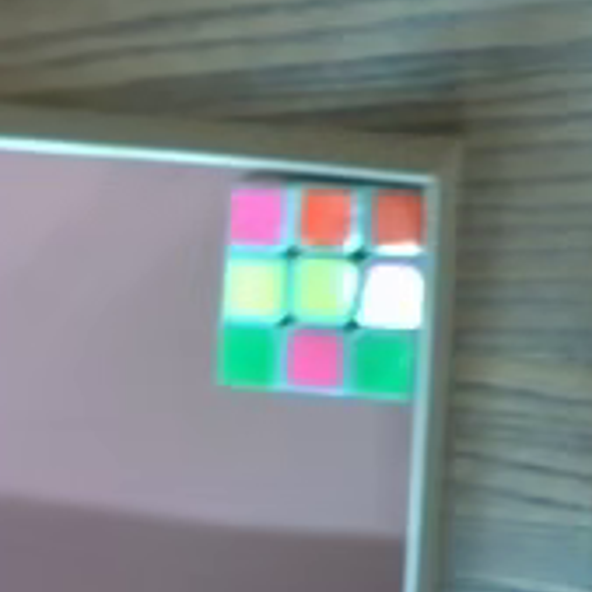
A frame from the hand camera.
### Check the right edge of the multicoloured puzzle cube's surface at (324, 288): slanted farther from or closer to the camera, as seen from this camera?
Closer to the camera.

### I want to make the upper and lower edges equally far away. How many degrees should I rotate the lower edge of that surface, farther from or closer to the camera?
Turn it closer to the camera by 12 degrees.

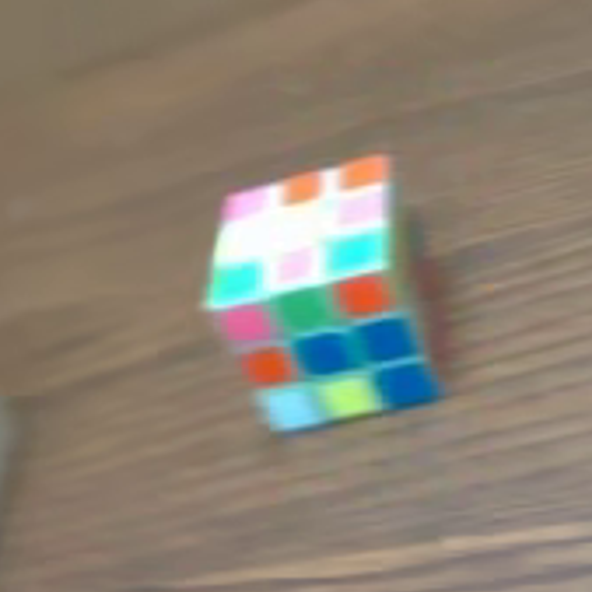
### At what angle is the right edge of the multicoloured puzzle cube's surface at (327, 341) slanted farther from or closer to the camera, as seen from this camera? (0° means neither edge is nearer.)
Closer to the camera by 4 degrees.

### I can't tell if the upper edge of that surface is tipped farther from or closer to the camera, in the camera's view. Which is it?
Closer to the camera.

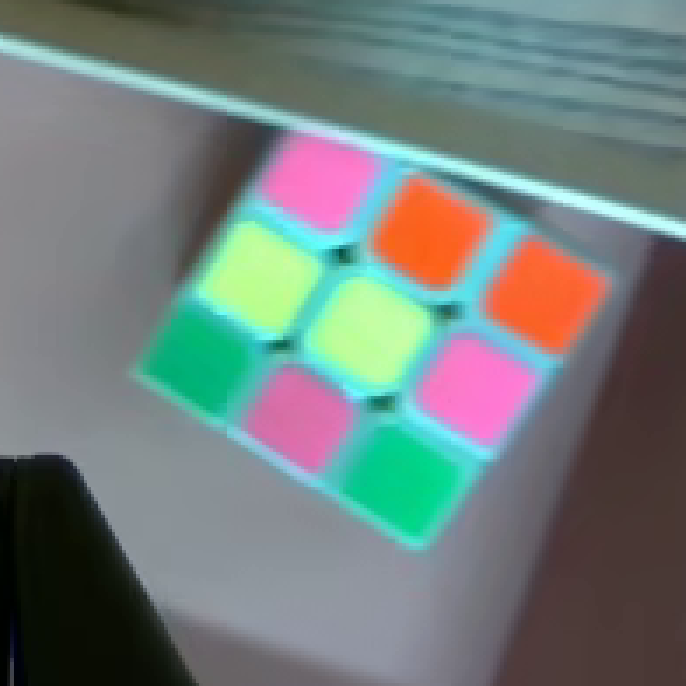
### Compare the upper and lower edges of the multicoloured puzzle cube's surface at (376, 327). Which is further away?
The lower edge.

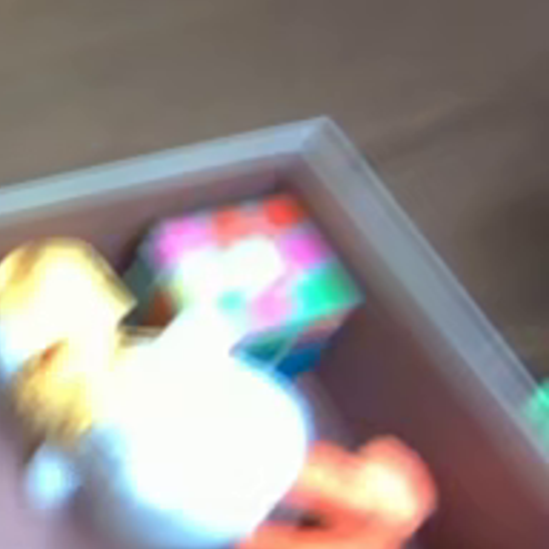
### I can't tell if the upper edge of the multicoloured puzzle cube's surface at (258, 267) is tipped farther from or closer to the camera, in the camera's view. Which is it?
Farther from the camera.

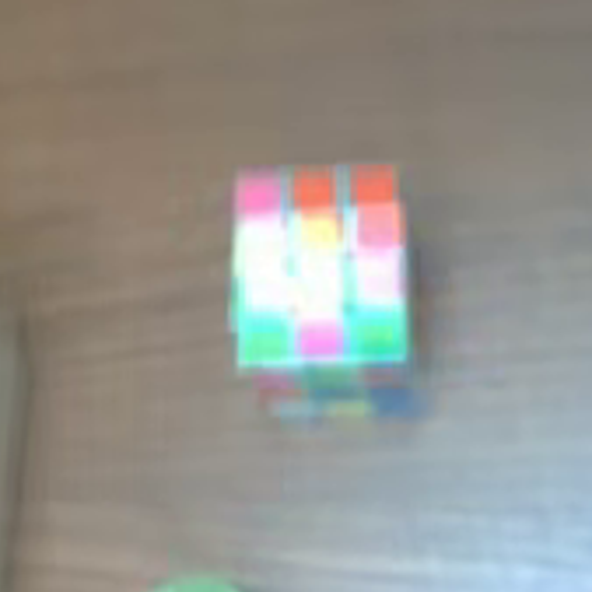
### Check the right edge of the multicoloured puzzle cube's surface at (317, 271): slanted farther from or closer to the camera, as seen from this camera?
Closer to the camera.

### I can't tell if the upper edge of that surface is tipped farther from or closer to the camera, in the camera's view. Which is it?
Farther from the camera.

